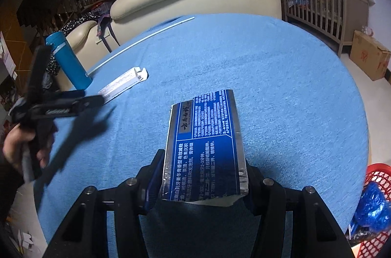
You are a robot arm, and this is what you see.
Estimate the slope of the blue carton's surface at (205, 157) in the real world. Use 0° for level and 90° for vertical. 4°
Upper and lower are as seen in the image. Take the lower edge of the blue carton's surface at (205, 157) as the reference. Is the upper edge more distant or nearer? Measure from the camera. more distant
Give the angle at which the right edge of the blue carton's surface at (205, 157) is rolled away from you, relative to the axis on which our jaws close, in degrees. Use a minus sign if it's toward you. -13
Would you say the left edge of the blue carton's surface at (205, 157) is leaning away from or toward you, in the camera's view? away from me
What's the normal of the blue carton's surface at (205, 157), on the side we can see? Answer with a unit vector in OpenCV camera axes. [-0.23, -0.63, -0.74]
